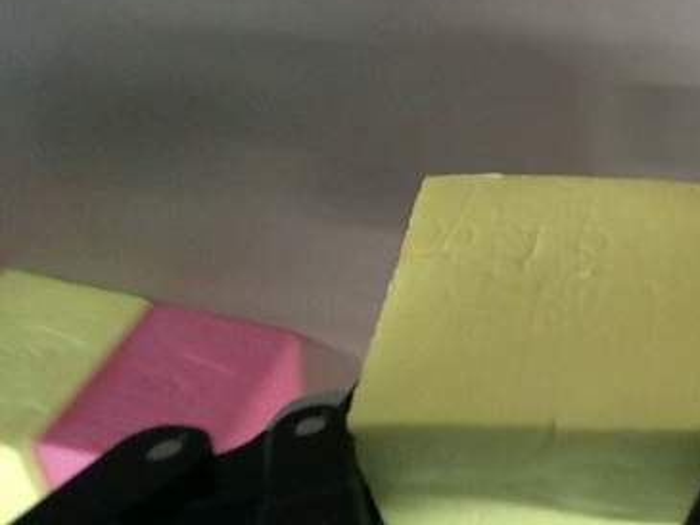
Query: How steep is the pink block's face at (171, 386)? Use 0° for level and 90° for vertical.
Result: 86 deg
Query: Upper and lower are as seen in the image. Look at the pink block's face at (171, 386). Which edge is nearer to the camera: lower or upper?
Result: lower
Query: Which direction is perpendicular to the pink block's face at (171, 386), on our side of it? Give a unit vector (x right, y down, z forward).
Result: x=0.00, y=-0.75, z=-0.66
